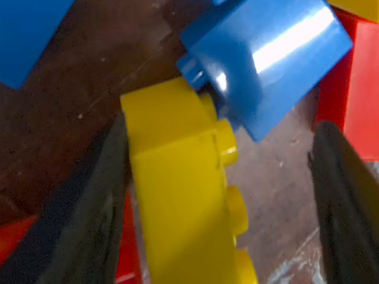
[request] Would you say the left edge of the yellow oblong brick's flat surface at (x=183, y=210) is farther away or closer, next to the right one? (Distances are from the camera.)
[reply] closer
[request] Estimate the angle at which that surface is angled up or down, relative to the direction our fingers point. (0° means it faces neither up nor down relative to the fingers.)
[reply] 31° up
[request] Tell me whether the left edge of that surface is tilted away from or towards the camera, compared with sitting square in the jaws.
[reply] towards
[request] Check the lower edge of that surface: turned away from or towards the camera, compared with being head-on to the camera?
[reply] away
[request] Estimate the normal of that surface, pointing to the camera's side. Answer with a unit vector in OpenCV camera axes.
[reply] [0.15, 0.39, -0.91]
